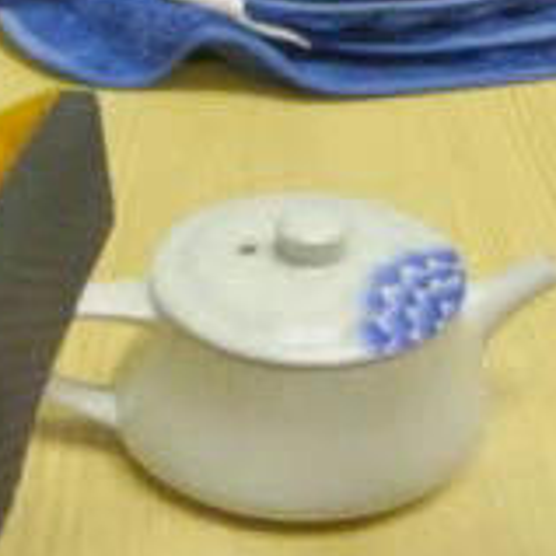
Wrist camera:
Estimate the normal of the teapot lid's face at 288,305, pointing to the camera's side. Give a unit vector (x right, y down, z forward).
[0.01, -0.60, -0.80]

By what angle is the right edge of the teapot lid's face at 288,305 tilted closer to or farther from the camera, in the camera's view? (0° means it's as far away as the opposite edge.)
1° farther

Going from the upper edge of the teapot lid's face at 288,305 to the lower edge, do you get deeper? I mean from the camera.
no

